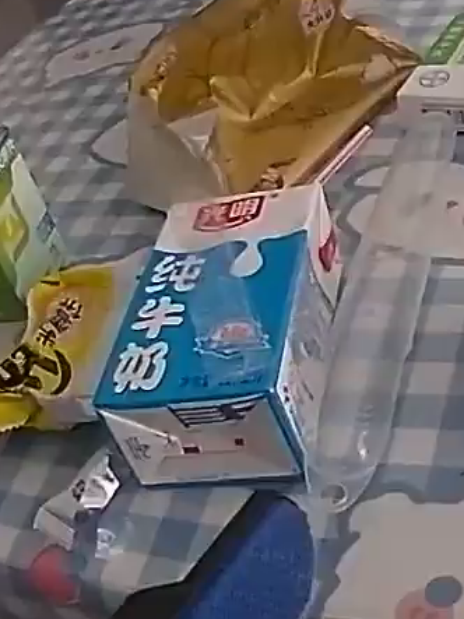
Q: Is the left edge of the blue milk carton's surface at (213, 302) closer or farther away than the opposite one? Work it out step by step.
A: Normal (right, down, forward): (-0.30, -0.75, -0.59)
Result: Farther away.
